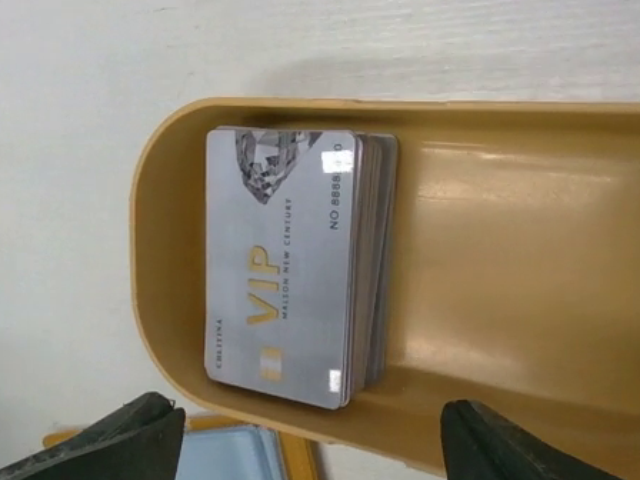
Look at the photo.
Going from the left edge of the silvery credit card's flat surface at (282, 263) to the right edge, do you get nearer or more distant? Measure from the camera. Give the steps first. Normal (right, down, forward): (-0.48, 0.06, -0.88)
Result: Nearer
